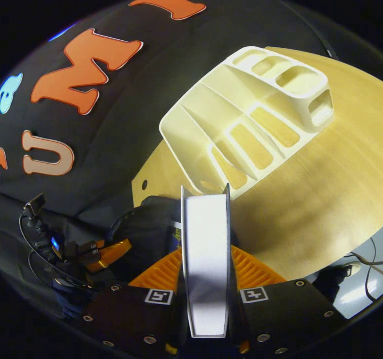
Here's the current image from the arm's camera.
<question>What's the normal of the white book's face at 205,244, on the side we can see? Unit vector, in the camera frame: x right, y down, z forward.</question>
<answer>[-0.18, -0.33, -0.93]</answer>
